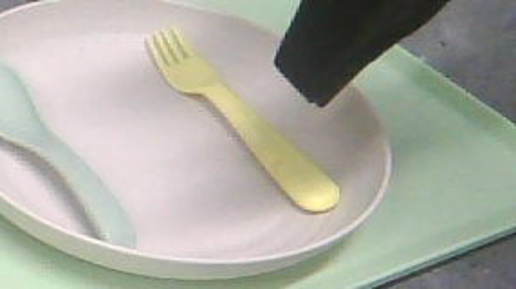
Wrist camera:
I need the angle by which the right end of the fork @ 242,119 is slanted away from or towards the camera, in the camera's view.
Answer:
Towards the camera by 40°
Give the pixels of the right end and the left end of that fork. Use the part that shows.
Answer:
333,206 and 152,32
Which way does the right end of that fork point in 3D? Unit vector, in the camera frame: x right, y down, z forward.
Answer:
(0.56, 0.56, -0.61)
